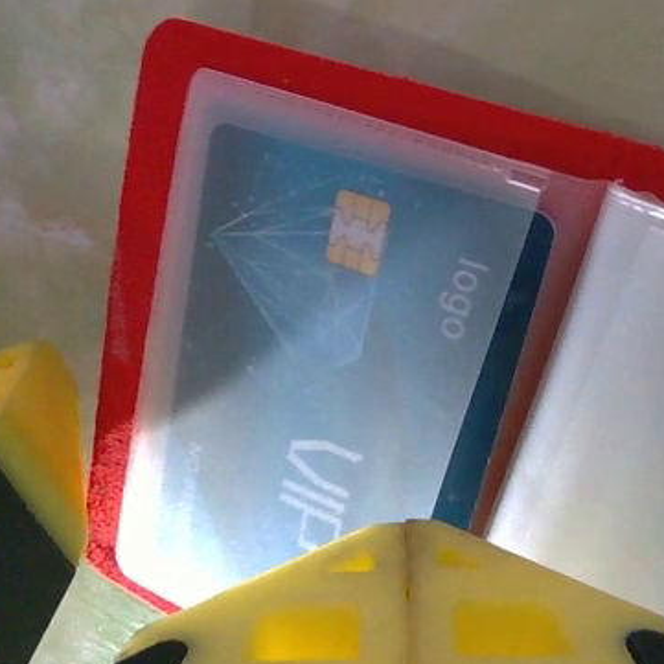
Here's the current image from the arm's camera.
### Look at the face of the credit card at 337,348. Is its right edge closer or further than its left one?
Closer

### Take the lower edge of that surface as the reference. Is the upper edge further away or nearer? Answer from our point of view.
Nearer

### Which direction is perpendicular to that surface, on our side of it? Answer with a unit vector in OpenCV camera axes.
(-0.47, 0.23, -0.85)

